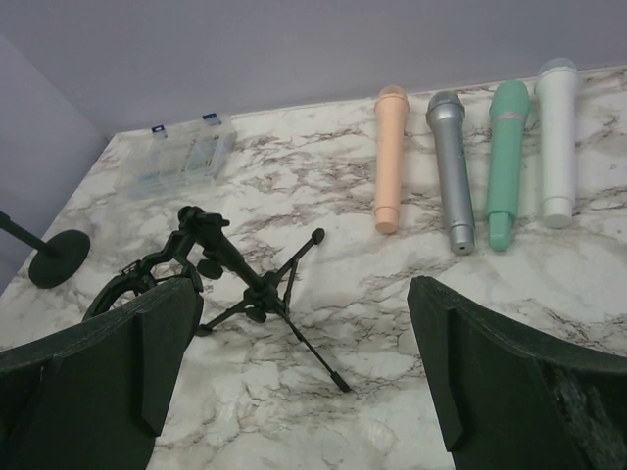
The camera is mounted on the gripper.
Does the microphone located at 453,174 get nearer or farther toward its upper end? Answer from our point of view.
farther

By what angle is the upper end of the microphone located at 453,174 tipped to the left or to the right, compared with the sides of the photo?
8° to the left

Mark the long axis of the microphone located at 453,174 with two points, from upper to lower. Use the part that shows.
441,91 and 463,254

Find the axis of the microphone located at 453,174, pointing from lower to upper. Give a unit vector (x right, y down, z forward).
[0.08, -0.86, 0.51]

